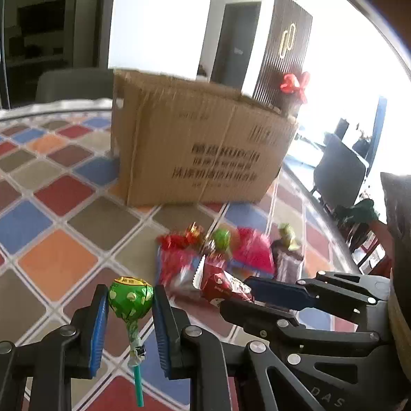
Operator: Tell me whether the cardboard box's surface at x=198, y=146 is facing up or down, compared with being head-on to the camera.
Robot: Down
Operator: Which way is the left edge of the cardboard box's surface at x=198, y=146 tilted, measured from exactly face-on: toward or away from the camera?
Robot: Toward
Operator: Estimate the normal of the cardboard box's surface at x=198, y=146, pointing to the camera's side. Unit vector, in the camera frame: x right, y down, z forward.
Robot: [0.39, 0.69, -0.61]
